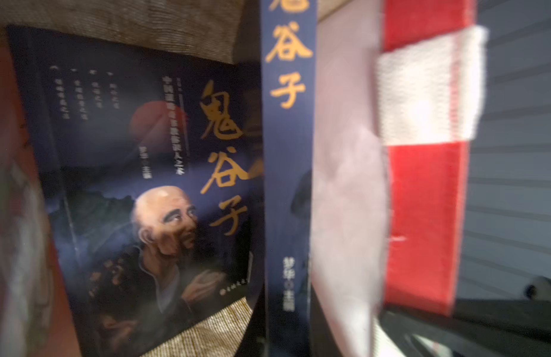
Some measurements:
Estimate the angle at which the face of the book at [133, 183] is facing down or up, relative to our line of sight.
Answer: 7° down
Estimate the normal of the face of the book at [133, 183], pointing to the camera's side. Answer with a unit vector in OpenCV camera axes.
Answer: x=0.47, y=0.11, z=-0.88
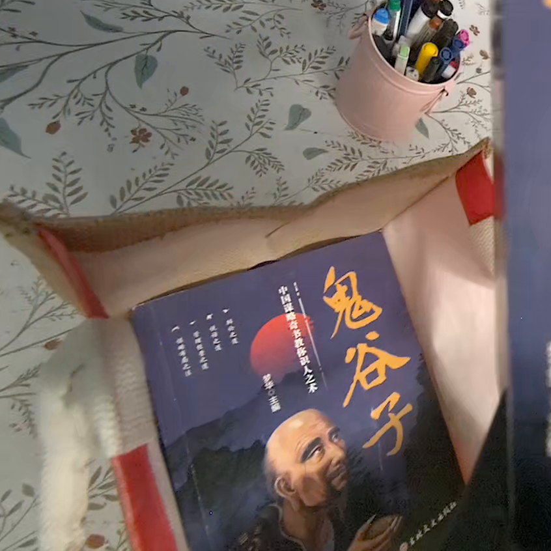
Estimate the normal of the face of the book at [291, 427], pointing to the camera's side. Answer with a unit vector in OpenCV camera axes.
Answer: x=0.05, y=-0.10, z=-0.99
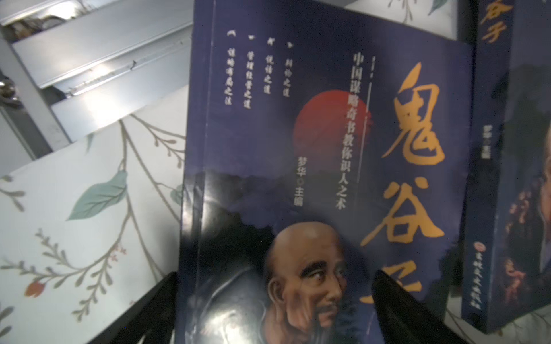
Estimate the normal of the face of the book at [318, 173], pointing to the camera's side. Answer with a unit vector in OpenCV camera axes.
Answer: x=0.16, y=0.07, z=-0.98
